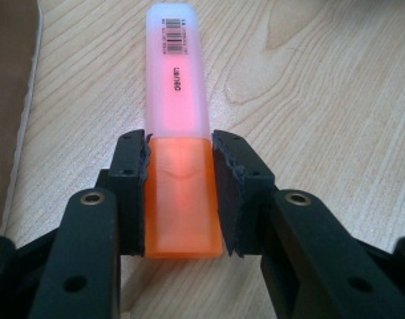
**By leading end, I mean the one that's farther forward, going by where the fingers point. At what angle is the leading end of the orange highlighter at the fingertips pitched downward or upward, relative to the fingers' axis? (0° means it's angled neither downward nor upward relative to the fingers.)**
46 deg up.

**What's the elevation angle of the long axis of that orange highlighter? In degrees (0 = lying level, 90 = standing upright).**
1 deg.

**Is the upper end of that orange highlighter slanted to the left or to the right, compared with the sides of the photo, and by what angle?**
3 deg left.

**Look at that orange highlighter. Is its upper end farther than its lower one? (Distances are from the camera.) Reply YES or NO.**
YES

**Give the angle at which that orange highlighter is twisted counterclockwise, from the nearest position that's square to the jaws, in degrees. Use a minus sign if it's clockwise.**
2

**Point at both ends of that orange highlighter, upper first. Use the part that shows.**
[171, 3] and [185, 258]

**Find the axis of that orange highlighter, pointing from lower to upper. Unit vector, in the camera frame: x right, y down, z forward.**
(-0.08, -0.90, 0.44)

